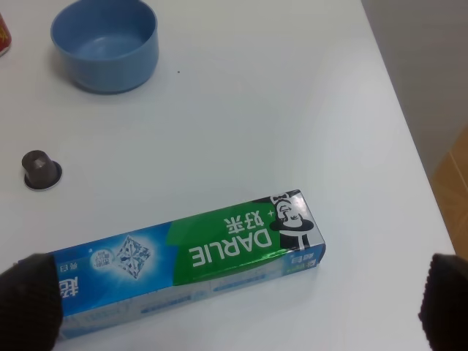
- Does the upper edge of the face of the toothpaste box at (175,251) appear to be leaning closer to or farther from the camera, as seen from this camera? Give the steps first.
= Normal (right, down, forward): [0.02, -0.61, -0.79]
Result: farther
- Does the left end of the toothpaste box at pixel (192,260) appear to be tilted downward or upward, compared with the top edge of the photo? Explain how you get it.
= Ends: left (52,302); right (318,222)
Result: down
